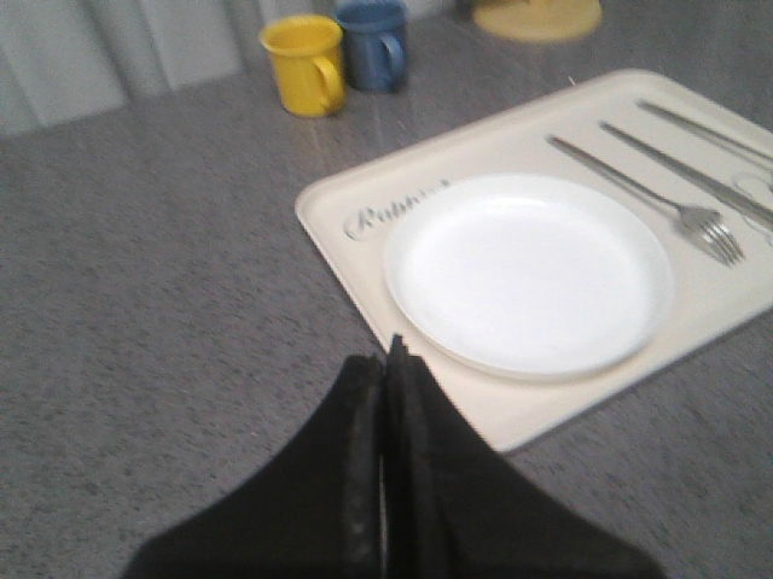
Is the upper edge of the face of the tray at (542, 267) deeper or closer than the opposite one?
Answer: Deeper.
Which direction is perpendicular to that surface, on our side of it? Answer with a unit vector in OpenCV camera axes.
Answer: (-0.07, -0.70, -0.71)
